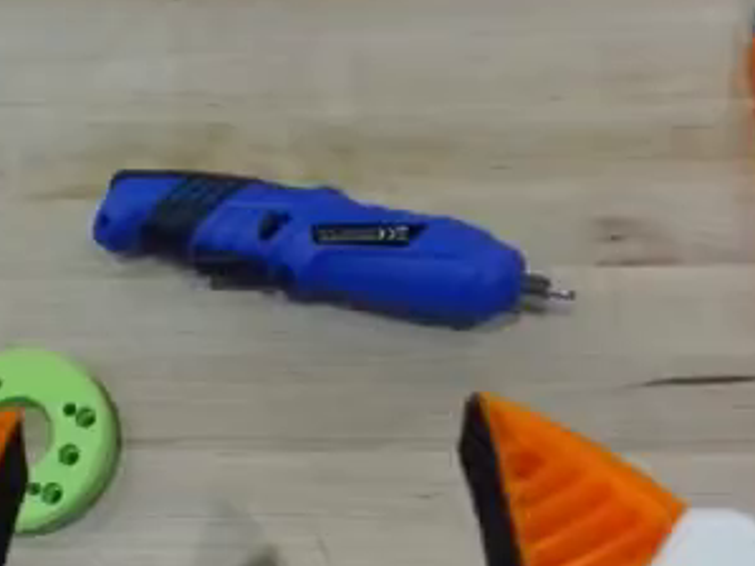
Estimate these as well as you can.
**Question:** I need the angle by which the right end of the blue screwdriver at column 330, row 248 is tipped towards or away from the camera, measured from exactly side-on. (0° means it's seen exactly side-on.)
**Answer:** 10° towards

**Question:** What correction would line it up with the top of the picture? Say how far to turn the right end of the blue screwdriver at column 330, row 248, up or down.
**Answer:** Turn it 11° up

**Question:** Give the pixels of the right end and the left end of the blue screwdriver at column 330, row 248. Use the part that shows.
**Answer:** column 573, row 297 and column 99, row 201

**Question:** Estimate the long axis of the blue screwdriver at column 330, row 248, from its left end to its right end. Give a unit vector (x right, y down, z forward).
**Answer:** (0.97, 0.21, -0.11)

